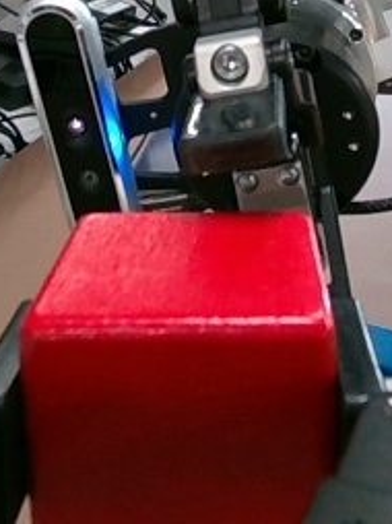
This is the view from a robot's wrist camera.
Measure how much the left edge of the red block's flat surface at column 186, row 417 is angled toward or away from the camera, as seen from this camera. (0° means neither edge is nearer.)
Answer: away by 4°
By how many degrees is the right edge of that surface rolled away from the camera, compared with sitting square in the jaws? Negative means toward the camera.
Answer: 0
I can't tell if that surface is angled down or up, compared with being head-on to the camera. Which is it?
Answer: down
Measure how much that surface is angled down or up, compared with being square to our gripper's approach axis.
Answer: down by 2°
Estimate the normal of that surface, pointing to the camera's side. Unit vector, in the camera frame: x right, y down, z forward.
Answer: x=-0.06, y=0.38, z=-0.92
